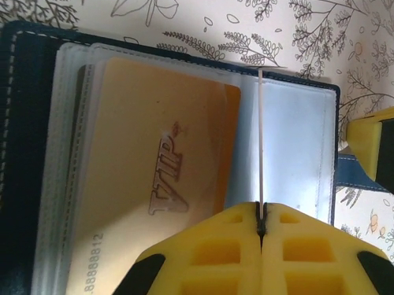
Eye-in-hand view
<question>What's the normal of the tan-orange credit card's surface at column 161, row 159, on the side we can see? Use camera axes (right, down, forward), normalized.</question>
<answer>(0.50, 0.16, -0.85)</answer>
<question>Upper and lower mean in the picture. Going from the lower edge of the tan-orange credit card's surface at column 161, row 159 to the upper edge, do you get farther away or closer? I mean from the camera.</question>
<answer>closer</answer>
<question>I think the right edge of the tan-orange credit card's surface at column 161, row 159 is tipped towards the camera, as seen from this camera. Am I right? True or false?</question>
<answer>false</answer>
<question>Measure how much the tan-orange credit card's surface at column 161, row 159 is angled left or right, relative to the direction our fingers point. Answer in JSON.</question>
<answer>{"direction": "right", "degrees": 43}</answer>
